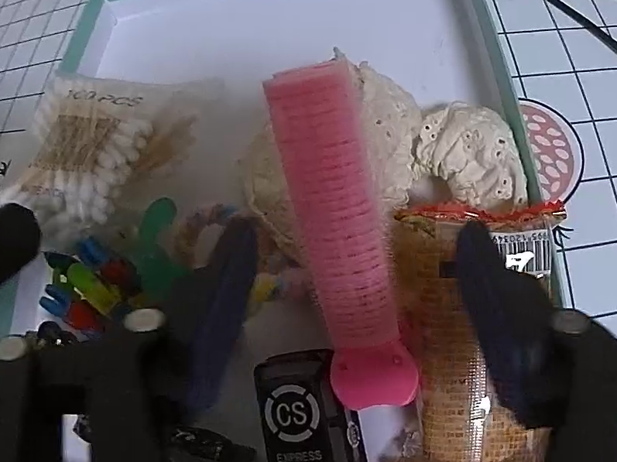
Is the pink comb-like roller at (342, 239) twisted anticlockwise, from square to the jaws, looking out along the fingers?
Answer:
Yes.
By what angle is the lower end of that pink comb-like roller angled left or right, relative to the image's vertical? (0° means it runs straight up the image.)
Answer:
Right by 12°.
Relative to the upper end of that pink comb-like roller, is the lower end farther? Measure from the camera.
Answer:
Yes.
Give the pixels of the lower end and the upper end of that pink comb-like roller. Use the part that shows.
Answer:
(380, 410) and (306, 65)
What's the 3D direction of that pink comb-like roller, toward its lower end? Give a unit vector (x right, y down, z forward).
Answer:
(0.20, 0.88, 0.42)
